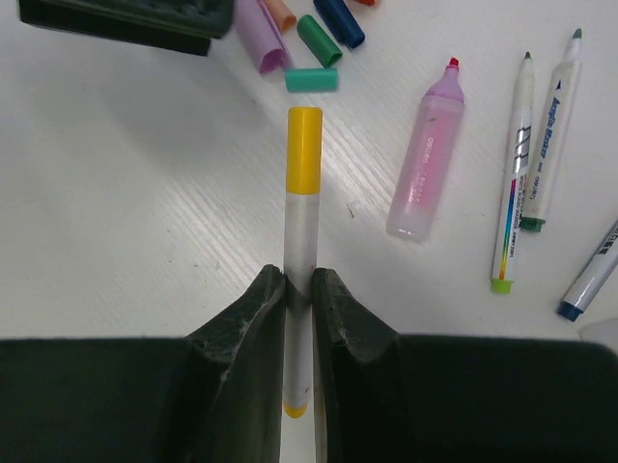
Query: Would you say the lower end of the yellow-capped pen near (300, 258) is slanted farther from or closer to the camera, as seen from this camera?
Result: Farther from the camera
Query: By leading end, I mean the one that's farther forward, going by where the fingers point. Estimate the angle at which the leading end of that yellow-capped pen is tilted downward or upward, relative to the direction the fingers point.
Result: Upward by 49 degrees
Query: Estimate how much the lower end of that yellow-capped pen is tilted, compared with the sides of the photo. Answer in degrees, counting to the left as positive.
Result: 2
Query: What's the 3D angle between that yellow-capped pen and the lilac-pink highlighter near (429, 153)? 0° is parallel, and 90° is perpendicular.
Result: 14 degrees
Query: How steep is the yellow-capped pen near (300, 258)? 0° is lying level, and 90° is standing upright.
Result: 9 degrees
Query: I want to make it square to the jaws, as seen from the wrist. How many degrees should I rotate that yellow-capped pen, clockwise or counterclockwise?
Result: Turn it counterclockwise by 2 degrees
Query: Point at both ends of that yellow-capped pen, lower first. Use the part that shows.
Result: (296, 418) and (305, 107)
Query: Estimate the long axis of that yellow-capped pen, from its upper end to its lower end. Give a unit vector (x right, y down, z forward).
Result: (-0.03, 0.99, 0.17)
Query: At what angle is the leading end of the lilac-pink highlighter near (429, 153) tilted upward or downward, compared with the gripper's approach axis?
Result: Upward by 43 degrees
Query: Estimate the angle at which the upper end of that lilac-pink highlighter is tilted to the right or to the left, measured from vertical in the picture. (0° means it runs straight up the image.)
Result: To the right by 15 degrees
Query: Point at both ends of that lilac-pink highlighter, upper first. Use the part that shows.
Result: (454, 58) and (406, 238)
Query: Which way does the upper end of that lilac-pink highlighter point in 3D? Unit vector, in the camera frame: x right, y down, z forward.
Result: (0.25, -0.97, -0.05)
